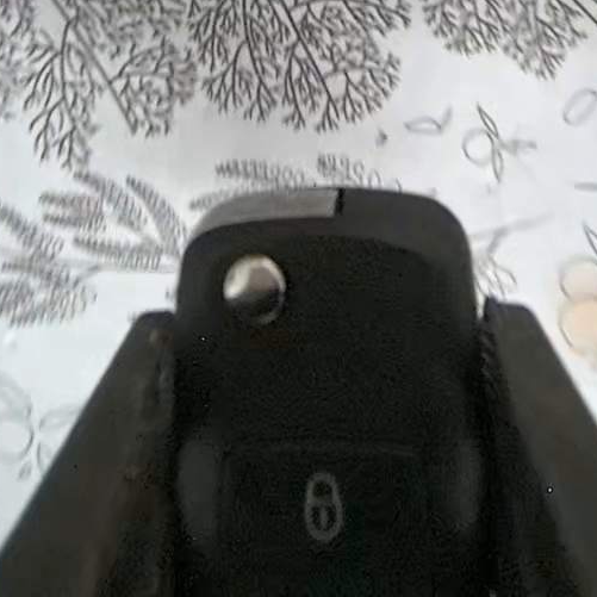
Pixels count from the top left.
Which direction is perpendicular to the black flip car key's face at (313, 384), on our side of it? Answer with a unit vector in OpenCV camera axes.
x=-0.11, y=-0.12, z=-0.99

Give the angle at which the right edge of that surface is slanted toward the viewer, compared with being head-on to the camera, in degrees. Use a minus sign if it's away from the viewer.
5

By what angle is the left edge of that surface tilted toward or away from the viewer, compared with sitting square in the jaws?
Away by 5°

